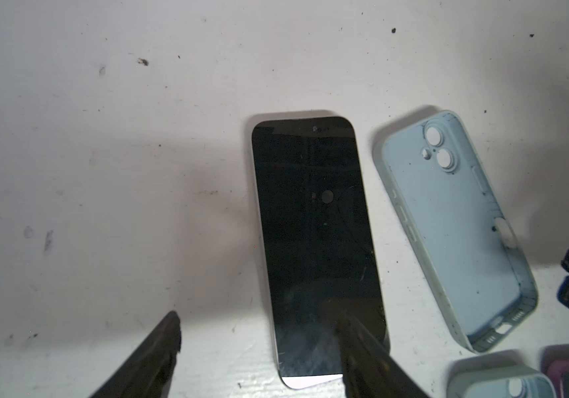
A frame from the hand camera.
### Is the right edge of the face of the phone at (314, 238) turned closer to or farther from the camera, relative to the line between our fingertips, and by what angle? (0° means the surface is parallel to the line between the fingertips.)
farther from the camera by 7°

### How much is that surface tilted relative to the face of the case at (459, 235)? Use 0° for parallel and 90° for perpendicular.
3°

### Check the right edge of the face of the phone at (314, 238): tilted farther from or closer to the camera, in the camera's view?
farther from the camera

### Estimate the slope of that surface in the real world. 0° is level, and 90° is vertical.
3°

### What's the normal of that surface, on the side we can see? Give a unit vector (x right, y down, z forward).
[0.26, -0.12, -0.96]

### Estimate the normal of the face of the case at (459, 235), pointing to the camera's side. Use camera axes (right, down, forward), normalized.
[0.31, -0.13, -0.94]

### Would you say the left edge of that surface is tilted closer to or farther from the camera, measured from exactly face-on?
closer to the camera

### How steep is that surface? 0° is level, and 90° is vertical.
0°

